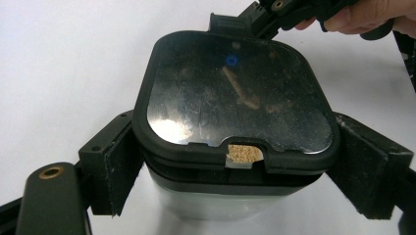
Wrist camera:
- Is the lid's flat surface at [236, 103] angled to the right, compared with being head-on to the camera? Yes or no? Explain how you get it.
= Normal (right, down, forward): (0.10, -0.55, -0.83)
Result: yes
